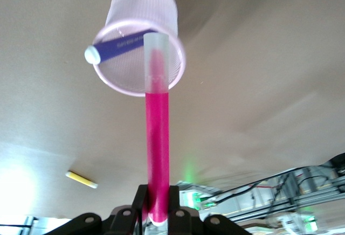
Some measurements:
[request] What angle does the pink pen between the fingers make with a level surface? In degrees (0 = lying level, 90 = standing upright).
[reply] 42 degrees.
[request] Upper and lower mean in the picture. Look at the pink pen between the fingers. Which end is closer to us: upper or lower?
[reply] Upper.
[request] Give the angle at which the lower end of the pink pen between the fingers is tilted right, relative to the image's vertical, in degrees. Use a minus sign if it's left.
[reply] 1
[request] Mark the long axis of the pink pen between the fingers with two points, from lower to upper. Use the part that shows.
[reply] 158,225 and 156,33
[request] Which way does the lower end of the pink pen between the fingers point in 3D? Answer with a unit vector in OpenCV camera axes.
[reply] [0.00, 0.98, 0.18]
